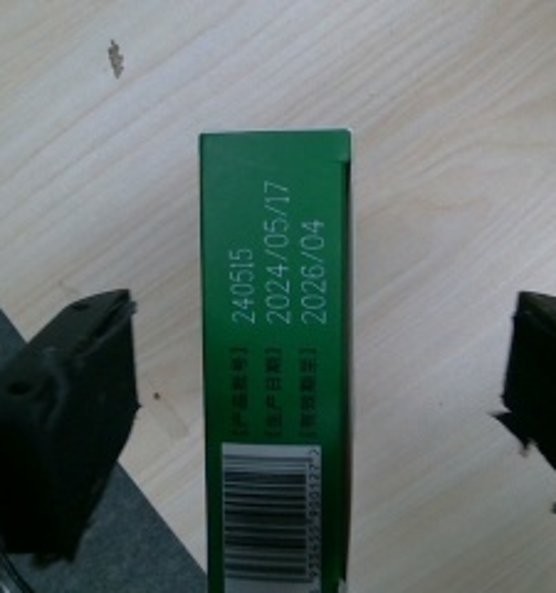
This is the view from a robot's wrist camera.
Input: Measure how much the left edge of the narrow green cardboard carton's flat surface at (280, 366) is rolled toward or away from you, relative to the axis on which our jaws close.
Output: away by 6 deg
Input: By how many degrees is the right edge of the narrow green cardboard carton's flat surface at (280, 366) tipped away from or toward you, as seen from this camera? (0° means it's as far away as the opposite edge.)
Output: toward by 5 deg
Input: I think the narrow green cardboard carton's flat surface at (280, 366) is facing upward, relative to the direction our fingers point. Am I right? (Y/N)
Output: Y
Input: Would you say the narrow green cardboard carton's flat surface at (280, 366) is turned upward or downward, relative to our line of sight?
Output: down
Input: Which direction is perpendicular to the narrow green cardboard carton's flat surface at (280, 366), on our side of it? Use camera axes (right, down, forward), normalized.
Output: x=-0.09, y=0.10, z=-0.99
